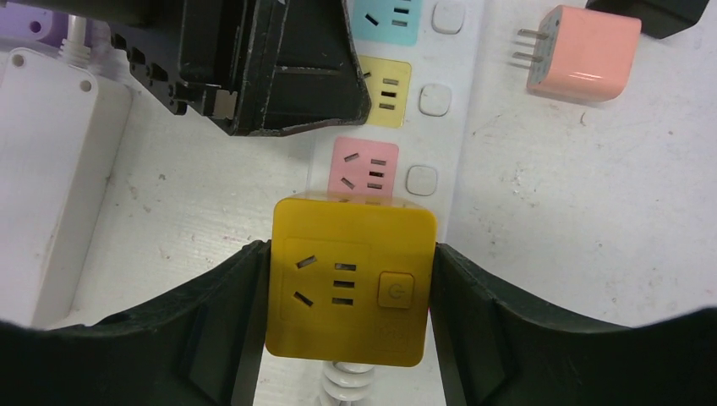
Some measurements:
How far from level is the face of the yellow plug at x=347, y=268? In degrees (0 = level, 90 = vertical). 2 degrees
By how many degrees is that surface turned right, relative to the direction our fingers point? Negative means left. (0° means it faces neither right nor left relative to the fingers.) -1
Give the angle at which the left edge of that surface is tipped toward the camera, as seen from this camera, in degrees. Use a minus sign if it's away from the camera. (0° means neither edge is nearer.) -1
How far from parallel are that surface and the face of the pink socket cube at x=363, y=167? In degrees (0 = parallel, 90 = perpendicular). 2 degrees
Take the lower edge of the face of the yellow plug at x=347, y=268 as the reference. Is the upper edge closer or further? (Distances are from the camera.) Closer
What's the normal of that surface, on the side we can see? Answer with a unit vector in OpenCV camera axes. (0.01, 0.08, -1.00)
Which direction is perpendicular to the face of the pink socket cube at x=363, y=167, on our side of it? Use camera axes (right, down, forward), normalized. (-0.01, 0.11, -0.99)
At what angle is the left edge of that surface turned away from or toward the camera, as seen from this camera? 0 degrees
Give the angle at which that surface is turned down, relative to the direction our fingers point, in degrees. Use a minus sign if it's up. -44
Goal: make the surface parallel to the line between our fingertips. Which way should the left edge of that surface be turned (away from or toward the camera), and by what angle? Turn it toward the camera by 1 degree
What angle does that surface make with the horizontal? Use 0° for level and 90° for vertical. 1 degree
